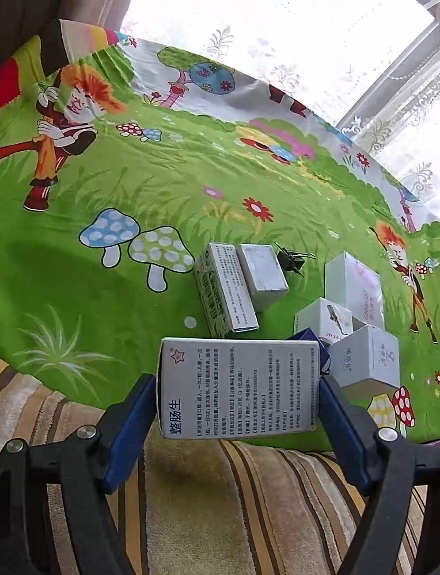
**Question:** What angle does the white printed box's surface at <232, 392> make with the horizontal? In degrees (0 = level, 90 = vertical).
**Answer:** 19 degrees

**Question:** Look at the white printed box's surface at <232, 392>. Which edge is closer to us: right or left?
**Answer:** left

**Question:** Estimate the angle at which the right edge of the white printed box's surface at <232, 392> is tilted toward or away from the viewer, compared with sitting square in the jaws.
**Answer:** 12 degrees away

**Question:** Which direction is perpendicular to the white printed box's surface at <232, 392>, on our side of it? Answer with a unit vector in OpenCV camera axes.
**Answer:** (0.17, -0.29, -0.94)

